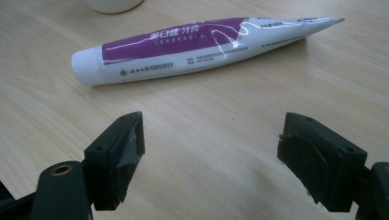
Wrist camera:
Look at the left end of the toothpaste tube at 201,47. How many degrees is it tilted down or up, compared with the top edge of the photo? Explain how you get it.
Ends: left 73,72; right 344,19
Result: 11° down.

